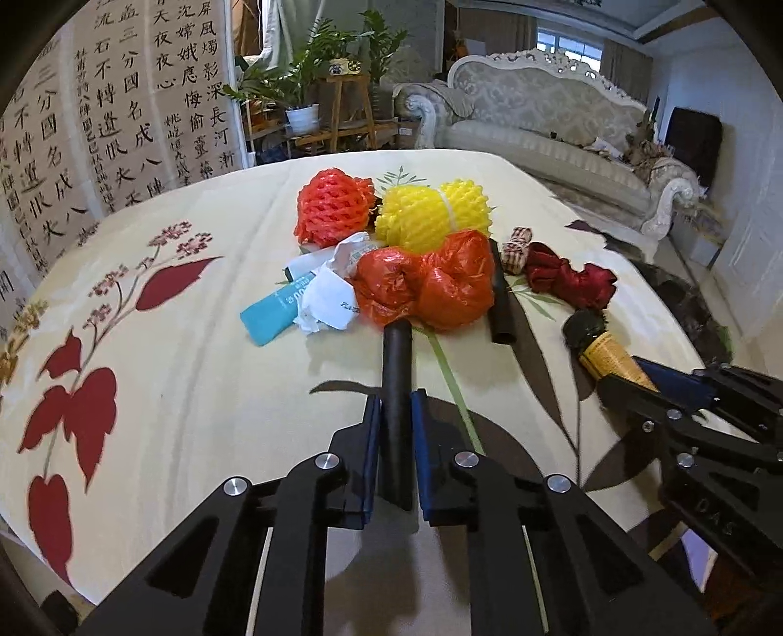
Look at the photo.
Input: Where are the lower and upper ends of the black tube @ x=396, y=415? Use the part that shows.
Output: x=393, y=510 and x=399, y=319
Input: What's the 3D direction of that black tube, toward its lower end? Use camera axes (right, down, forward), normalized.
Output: [-0.04, 0.75, -0.66]
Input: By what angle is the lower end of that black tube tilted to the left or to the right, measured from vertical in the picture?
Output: left by 2 deg
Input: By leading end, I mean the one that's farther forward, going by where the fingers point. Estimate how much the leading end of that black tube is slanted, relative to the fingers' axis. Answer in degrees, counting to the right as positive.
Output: 2
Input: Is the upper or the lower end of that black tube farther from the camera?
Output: upper
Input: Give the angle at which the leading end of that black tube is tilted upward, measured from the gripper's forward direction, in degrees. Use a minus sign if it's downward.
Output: 36
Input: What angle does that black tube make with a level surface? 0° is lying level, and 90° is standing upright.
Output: 2 deg
